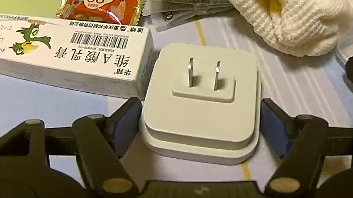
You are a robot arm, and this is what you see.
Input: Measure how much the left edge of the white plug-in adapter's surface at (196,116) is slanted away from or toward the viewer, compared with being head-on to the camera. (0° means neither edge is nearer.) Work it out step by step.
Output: Normal (right, down, forward): (-0.05, -0.46, -0.89)
Result: 0 deg
